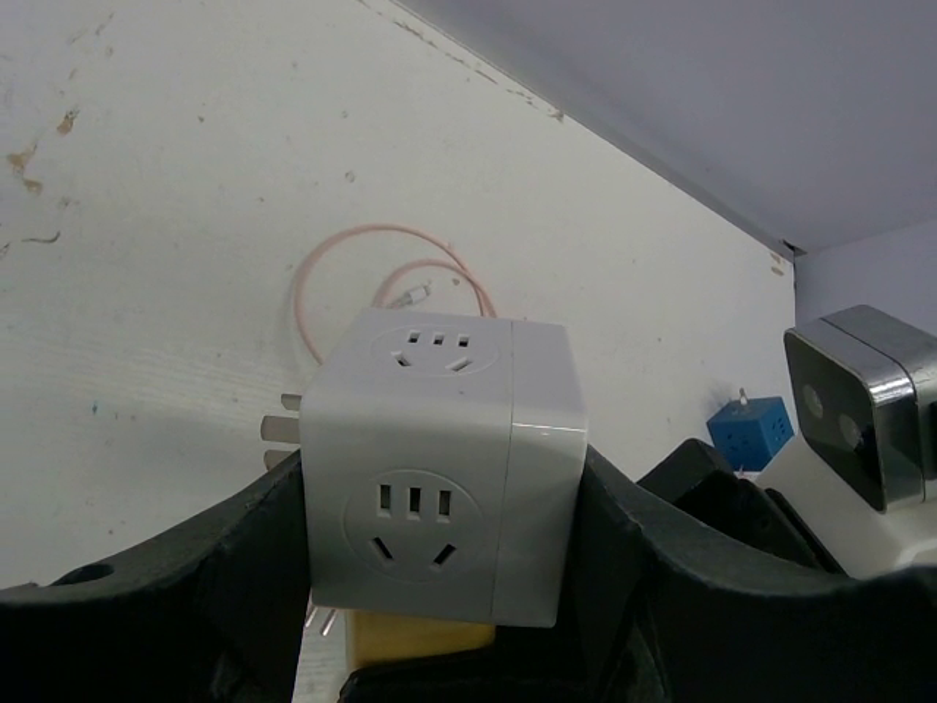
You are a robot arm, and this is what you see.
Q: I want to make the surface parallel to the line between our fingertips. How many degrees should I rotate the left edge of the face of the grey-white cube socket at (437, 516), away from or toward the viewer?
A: Turn it 4° toward the viewer
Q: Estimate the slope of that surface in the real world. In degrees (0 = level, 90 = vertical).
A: 48°
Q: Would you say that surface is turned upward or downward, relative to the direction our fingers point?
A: Up
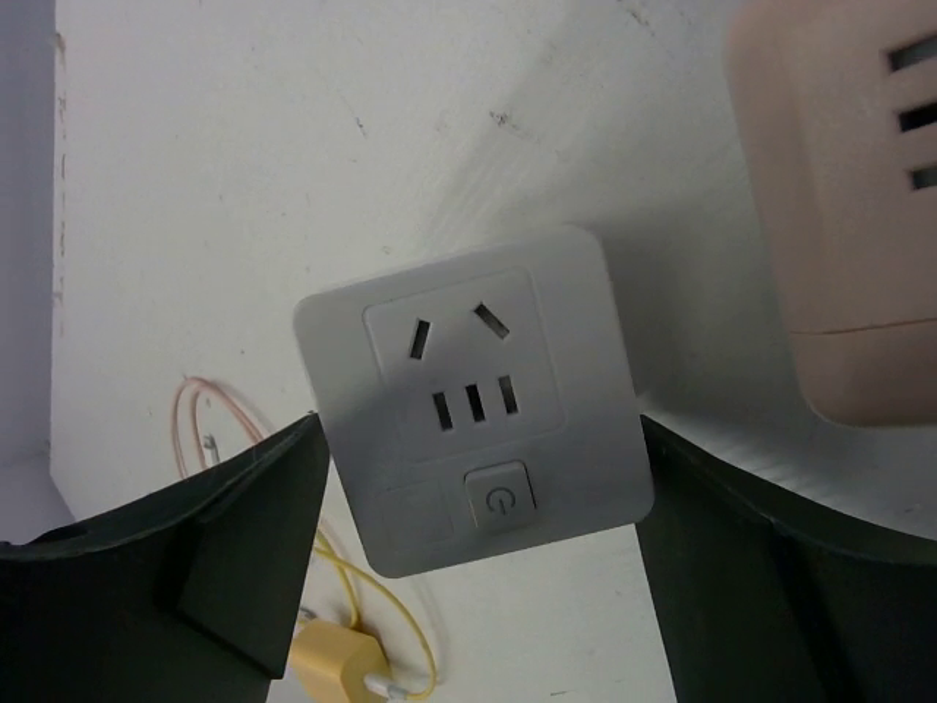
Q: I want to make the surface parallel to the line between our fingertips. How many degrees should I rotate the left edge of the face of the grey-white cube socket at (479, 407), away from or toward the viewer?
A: 0°
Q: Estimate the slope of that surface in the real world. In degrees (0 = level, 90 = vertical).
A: 41°
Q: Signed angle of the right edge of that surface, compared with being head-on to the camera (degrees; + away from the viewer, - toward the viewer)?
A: -1
